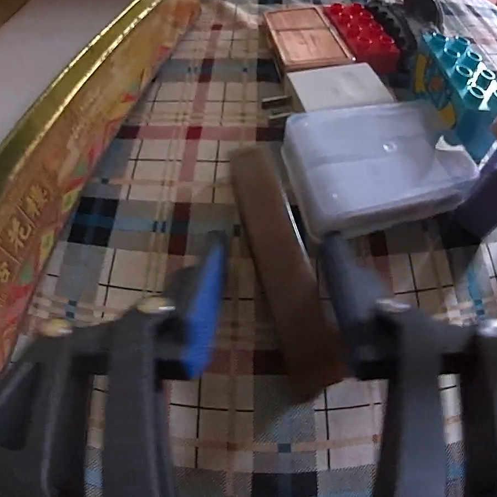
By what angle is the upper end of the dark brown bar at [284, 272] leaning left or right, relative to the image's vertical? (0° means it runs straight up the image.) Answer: 17 degrees left.
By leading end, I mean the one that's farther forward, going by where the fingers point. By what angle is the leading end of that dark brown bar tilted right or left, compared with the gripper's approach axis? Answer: 20 degrees left.
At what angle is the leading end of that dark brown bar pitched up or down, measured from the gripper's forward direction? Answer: 38 degrees up.
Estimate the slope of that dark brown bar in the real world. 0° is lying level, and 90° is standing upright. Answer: 4 degrees.
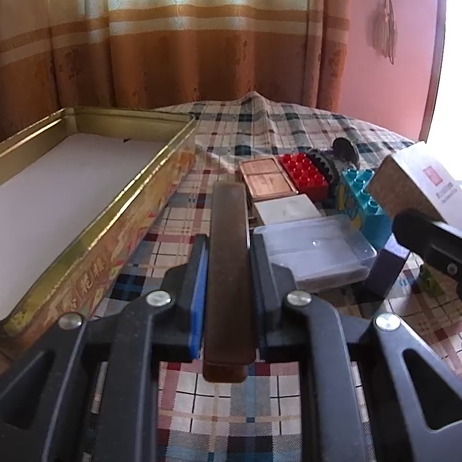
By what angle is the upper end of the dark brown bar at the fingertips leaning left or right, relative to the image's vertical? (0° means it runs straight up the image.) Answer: 1 degree left.
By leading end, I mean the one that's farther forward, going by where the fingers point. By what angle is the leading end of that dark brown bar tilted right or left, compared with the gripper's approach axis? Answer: 1 degree left.
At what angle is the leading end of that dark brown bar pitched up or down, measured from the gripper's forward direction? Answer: 21 degrees up.
